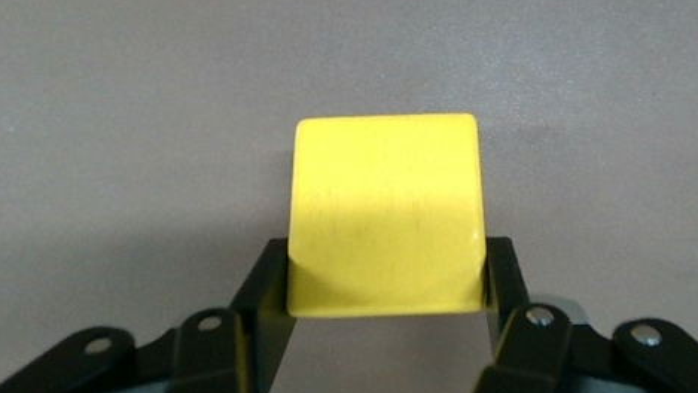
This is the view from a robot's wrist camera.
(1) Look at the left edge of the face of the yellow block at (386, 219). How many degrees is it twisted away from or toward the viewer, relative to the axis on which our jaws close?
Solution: 2° away from the viewer.
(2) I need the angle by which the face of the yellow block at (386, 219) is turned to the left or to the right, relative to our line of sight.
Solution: 5° to the left.
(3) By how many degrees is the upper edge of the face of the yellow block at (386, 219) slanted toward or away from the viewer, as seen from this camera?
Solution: 4° away from the viewer.
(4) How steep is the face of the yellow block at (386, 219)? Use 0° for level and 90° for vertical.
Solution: 10°.
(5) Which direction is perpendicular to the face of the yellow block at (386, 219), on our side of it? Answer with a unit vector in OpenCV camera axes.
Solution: (-0.15, -0.11, -0.98)
